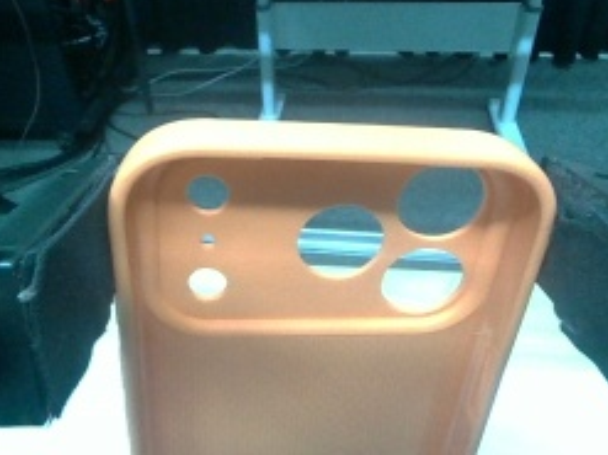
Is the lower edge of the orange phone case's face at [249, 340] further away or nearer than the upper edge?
further away
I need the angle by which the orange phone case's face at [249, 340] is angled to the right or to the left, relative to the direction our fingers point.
2° right
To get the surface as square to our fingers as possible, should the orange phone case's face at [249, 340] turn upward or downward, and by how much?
turn it 1° up
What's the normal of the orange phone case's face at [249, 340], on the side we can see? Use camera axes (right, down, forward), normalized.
x=0.09, y=0.44, z=-0.89
